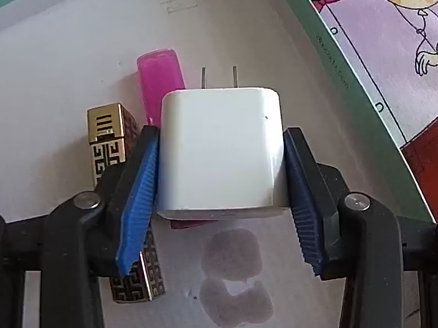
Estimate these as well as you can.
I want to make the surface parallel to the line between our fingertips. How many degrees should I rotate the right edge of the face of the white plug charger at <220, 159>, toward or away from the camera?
Turn it 1 degree away from the camera

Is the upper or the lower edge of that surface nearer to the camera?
The lower edge

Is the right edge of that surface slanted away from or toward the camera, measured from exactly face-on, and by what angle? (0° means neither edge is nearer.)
1 degree toward the camera

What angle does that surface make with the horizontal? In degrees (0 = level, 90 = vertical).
7 degrees

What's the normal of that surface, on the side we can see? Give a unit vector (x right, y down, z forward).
[-0.01, -0.24, -0.97]

